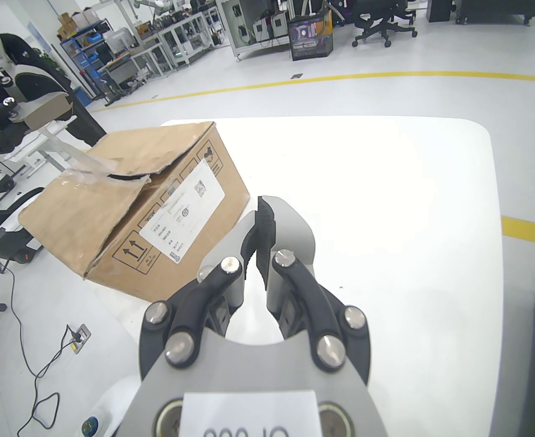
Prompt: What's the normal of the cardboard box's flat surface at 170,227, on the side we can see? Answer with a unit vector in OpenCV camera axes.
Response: (0.88, 0.16, -0.45)

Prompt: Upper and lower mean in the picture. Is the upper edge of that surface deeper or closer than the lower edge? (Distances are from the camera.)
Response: Closer

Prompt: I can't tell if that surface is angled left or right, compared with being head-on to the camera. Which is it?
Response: Right

